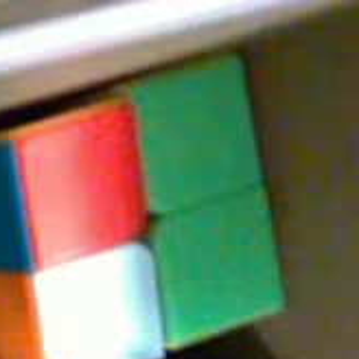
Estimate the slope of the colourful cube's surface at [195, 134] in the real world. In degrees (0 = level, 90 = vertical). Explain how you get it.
Normal (right, down, forward): x=0.67, y=-0.06, z=-0.74
Up: x=0.67, y=-0.09, z=-0.74
Result: 1 degree

